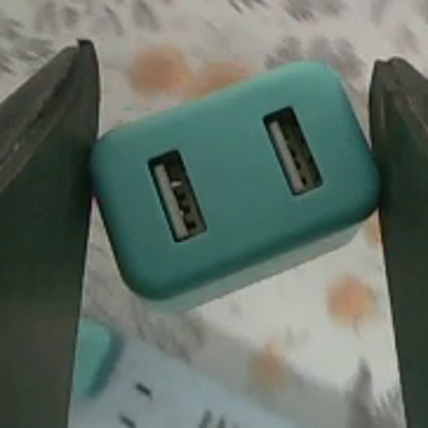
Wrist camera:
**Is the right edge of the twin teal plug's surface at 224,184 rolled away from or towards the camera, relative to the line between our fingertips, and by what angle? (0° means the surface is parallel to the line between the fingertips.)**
0 deg.

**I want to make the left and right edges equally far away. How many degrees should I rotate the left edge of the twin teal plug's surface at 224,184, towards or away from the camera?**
Turn it 2 deg towards the camera.

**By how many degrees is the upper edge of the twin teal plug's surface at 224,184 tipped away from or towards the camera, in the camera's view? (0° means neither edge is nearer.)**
4 deg towards the camera.

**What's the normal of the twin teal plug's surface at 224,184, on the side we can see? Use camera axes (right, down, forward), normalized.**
x=-0.04, y=0.09, z=-0.99

